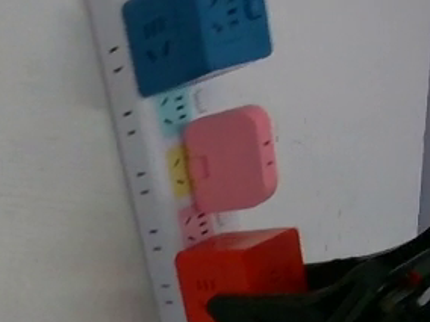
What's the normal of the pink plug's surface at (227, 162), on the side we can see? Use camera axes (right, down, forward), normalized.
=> [-0.51, 0.14, -0.85]
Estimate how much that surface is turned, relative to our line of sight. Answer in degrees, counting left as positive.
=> 30
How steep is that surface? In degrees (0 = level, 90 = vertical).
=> 85 degrees.
